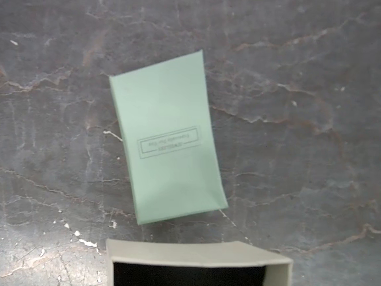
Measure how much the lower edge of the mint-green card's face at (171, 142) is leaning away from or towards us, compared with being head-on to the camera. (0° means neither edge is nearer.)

6 degrees towards us.

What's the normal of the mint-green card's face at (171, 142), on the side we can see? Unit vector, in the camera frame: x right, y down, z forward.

[0.21, -0.11, -0.97]

